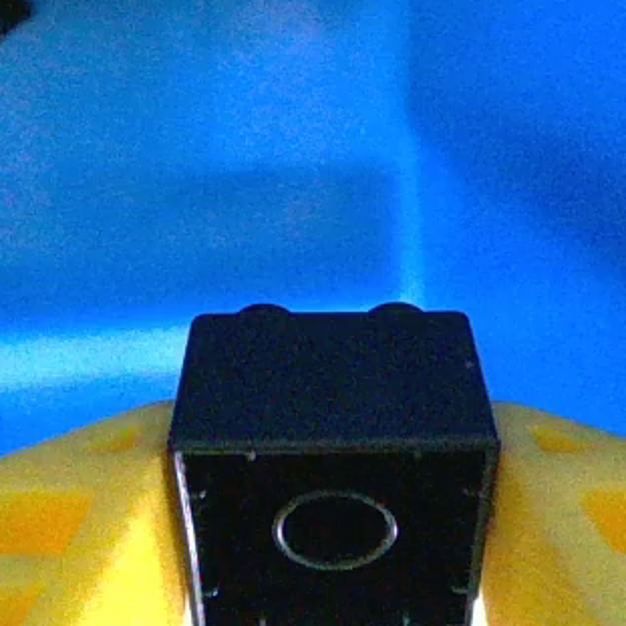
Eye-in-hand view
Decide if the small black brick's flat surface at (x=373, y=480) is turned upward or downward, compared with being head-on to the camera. Down.
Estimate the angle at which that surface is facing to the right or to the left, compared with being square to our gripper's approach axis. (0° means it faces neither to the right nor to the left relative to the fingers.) Right by 1 degree.
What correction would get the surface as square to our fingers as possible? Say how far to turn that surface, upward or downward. Turn it up by 1 degree.
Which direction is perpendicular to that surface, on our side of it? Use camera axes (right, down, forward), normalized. x=0.02, y=0.63, z=-0.78
